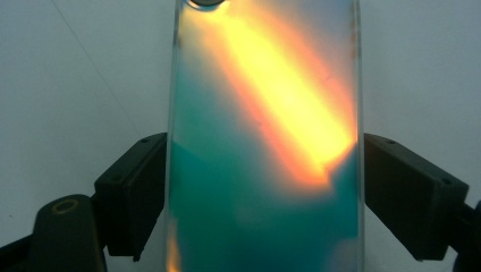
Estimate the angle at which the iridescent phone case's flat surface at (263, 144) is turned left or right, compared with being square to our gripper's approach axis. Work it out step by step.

Normal (right, down, forward): (0.00, -0.13, -0.99)
Fingers: (-0.01, -0.30, 0.96)
Result: Left by 1°.

